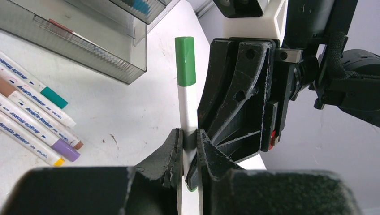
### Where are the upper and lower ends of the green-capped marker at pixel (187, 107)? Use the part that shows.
(184, 37) and (191, 177)

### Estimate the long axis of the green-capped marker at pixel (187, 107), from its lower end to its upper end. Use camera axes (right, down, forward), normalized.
(-0.04, -0.94, -0.34)

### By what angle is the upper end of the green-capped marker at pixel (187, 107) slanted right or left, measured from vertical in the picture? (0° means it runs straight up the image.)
Left by 3 deg

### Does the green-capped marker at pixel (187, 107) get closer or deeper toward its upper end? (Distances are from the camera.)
Closer

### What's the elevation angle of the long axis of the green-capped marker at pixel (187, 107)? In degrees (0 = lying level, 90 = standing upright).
33 deg

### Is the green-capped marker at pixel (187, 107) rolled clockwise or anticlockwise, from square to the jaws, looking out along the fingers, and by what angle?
Anticlockwise by 2 deg

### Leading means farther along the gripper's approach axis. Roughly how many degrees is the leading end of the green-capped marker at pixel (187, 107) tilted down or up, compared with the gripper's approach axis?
Up by 60 deg

